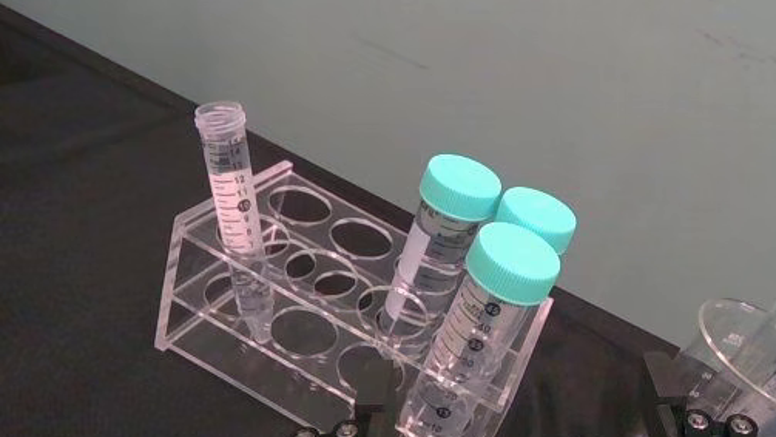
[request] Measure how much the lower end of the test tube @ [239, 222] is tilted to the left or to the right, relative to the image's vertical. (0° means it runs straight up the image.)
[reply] 11 deg right
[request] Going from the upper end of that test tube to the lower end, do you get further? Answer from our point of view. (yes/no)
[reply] yes
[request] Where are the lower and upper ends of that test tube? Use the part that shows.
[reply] [263, 342] and [216, 102]
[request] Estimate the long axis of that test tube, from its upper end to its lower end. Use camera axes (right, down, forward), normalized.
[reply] [0.06, 0.84, 0.54]
